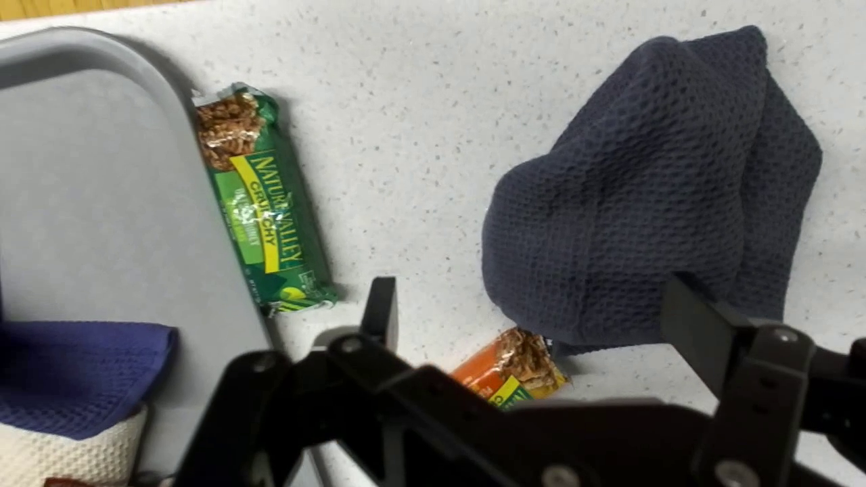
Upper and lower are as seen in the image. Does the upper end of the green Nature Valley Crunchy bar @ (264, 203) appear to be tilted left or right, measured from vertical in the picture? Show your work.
Ends: upper (229, 84); lower (298, 314)
Result: left
